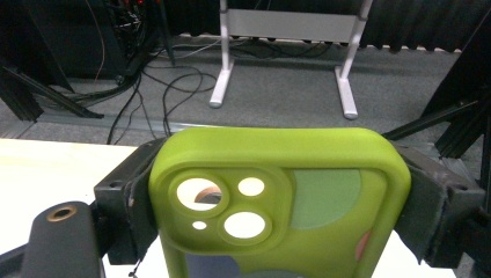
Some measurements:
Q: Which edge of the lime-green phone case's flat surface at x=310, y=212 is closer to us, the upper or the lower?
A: Upper.
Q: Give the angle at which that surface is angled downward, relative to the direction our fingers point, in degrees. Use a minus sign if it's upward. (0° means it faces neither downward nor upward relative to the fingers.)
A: 8
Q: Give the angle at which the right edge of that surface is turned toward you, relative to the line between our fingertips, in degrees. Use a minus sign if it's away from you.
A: 0
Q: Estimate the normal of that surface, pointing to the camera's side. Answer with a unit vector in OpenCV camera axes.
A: (0.01, 0.43, -0.90)
